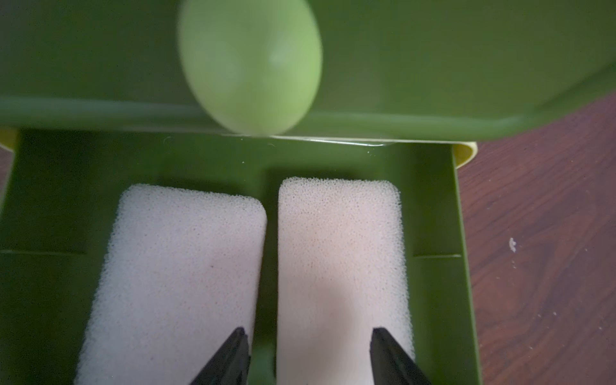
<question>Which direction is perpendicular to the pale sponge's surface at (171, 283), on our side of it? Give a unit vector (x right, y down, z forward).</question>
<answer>(0.13, -0.29, -0.95)</answer>
